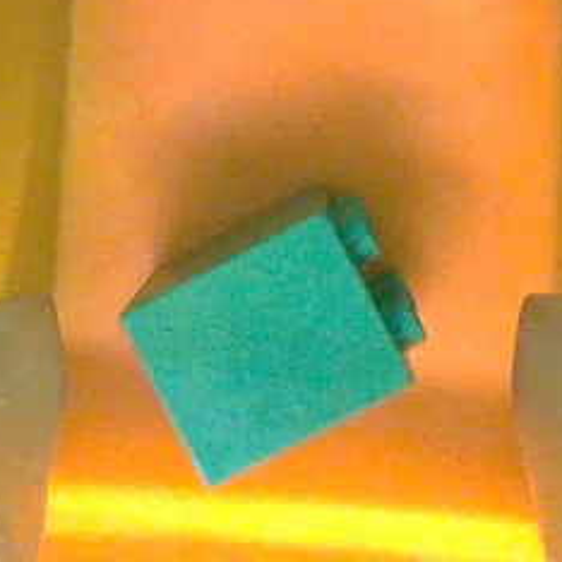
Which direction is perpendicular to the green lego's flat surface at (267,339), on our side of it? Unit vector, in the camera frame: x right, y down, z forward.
x=-0.05, y=0.24, z=-0.97

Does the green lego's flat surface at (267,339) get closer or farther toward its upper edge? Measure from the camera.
closer

